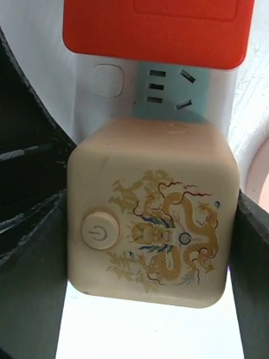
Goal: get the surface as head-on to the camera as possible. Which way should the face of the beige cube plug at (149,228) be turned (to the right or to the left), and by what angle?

Turn it 5° to the right.

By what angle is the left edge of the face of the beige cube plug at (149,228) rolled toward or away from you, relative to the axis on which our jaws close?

3° away from me.

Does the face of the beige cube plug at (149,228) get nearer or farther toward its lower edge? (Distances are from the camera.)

Farther.

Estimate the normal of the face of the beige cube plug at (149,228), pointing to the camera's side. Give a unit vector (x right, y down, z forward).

[-0.11, 0.28, -0.95]

